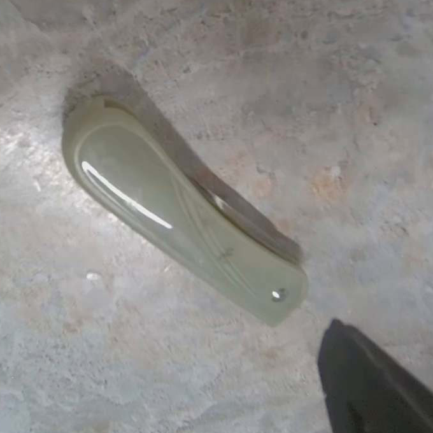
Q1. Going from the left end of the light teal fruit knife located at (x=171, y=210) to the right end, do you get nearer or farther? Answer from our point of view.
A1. farther

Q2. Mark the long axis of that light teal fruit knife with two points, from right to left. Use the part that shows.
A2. (x=292, y=316) and (x=67, y=119)

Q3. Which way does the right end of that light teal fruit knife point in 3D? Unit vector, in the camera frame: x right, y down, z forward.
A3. x=0.61, y=0.51, z=0.61

